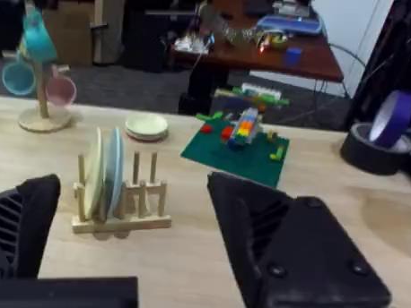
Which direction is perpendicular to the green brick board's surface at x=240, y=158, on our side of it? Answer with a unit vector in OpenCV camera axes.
[0.17, -0.81, -0.57]
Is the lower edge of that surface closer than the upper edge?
Yes.
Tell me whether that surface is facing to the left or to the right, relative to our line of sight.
Right.
